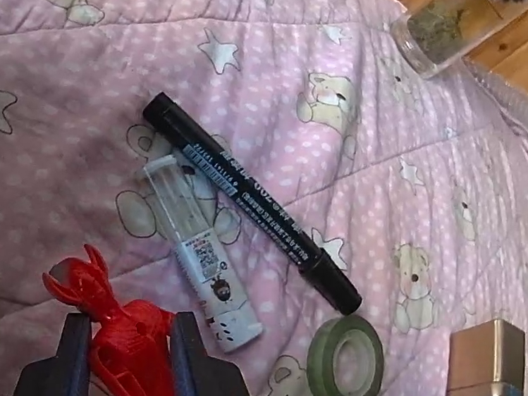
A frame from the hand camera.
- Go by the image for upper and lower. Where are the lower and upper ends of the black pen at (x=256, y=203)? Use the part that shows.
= (x=355, y=310) and (x=150, y=101)
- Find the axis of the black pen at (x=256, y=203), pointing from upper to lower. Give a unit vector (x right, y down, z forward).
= (0.69, 0.69, 0.22)
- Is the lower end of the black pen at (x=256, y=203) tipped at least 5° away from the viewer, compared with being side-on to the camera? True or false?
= True.
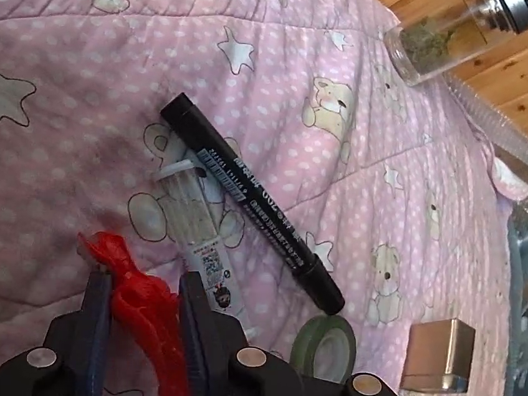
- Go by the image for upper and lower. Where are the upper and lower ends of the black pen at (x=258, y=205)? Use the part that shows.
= (x=171, y=101) and (x=339, y=312)
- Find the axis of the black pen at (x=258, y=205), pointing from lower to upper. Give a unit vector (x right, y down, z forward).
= (-0.59, -0.74, -0.33)
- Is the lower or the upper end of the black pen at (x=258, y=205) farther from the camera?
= Lower.
